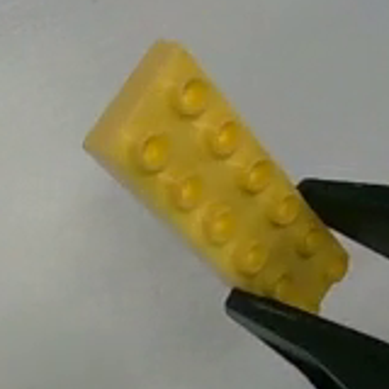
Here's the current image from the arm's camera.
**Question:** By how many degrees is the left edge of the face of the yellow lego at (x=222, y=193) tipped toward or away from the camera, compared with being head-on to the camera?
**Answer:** 42° toward the camera

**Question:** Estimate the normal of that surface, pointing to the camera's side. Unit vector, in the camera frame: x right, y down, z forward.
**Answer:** [0.63, 0.22, -0.74]

